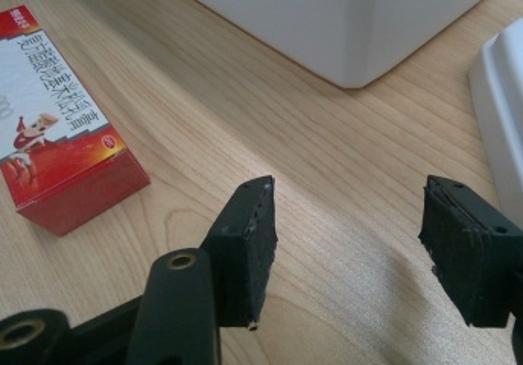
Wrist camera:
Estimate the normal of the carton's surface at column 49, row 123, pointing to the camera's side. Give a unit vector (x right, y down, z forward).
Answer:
x=-0.17, y=-0.54, z=-0.82
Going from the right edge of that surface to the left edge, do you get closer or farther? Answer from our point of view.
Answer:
farther
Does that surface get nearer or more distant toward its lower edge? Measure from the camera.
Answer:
nearer
